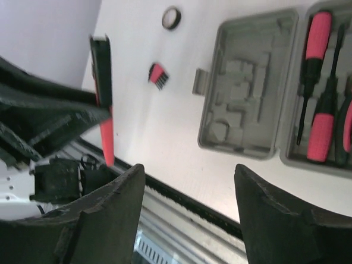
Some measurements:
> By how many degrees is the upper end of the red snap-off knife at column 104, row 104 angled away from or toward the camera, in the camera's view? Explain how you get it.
Ends: upper column 99, row 36; lower column 109, row 166
Axis, lower to upper (right, down, forward): x=0.12, y=-0.79, z=-0.60
Result: 33 degrees toward.
